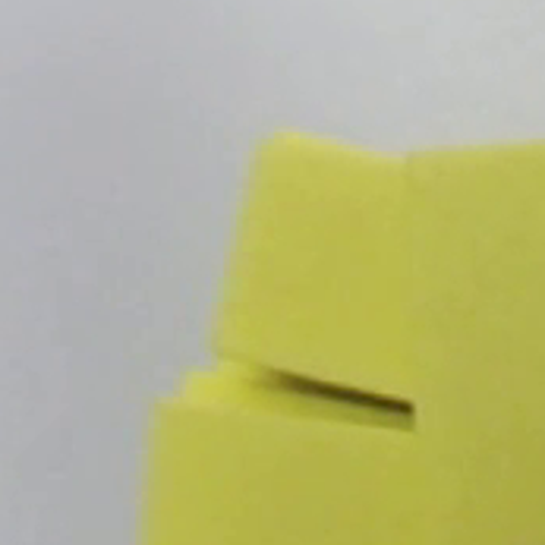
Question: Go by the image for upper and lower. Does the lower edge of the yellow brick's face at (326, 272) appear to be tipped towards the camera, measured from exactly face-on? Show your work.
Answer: Normal (right, down, forward): (-0.40, -0.23, -0.88)
Result: yep

